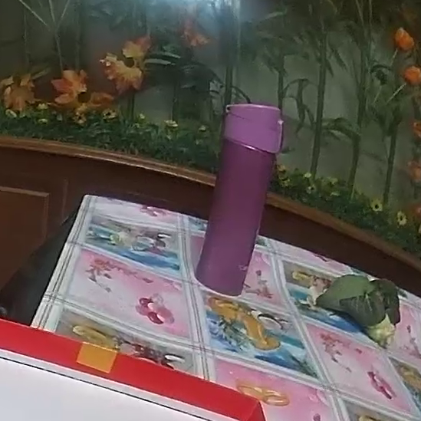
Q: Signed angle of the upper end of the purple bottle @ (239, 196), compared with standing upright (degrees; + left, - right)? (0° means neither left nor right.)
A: 6
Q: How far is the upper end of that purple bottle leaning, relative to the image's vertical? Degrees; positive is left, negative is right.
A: -10
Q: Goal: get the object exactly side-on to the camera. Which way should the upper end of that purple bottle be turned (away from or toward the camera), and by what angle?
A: Turn it 10 degrees away from the camera.
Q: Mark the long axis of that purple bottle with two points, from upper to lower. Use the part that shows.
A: (250, 99) and (218, 292)
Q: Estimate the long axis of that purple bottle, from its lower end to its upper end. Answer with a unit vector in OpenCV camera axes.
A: x=0.23, y=-0.95, z=-0.21
